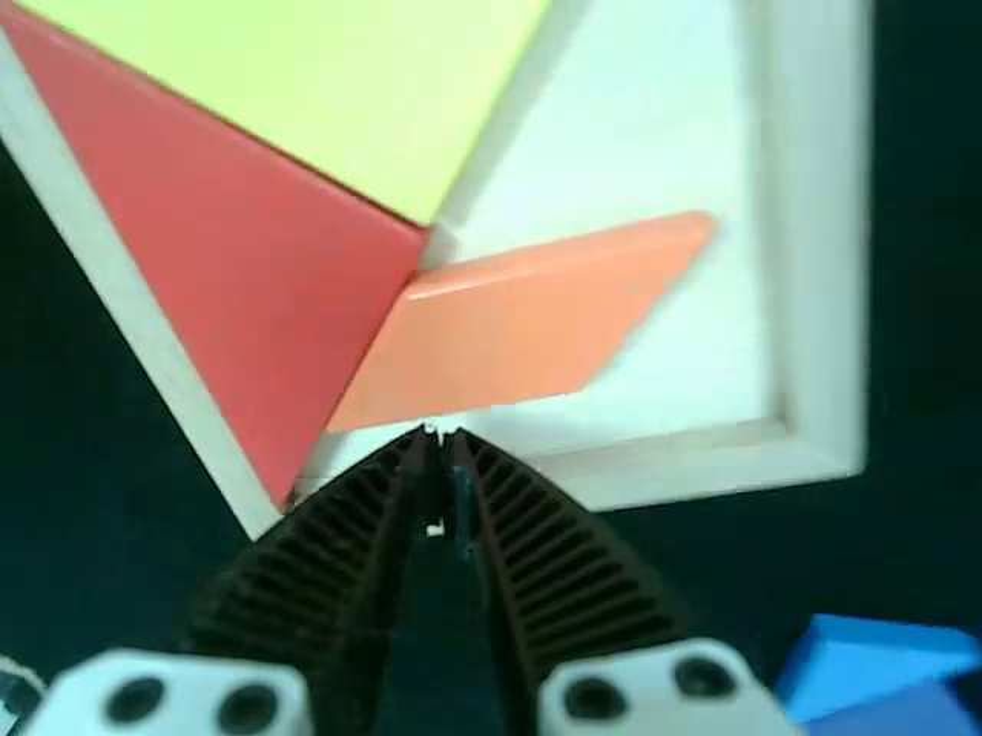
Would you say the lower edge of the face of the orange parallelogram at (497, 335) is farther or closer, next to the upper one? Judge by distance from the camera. Farther.
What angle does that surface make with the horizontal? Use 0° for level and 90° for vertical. 1 degree.
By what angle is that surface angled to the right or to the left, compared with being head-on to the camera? Left by 6 degrees.
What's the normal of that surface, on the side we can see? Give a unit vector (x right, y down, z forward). (-0.11, 0.54, -0.84)
